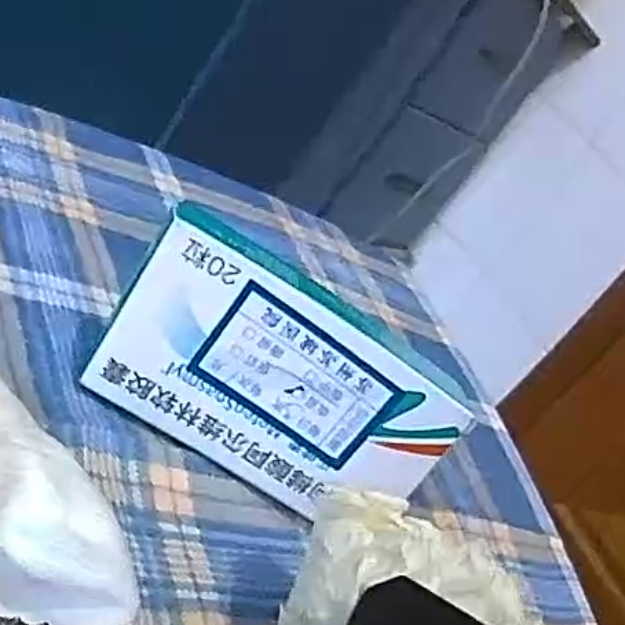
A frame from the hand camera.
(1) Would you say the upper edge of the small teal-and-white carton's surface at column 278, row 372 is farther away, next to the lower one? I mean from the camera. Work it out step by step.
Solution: Normal (right, down, forward): x=0.09, y=0.35, z=-0.93
Result: no
